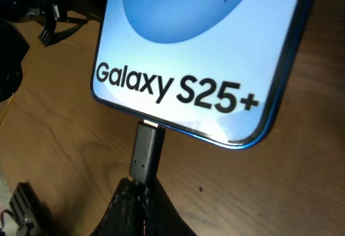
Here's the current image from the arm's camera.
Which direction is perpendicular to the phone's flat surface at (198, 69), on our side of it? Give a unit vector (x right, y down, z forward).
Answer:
x=-0.37, y=0.00, z=-0.93
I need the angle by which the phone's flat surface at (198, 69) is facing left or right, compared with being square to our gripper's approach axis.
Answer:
Left by 35°
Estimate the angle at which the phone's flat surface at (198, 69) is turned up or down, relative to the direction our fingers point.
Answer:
Up by 25°
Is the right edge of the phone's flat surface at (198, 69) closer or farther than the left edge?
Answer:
Closer
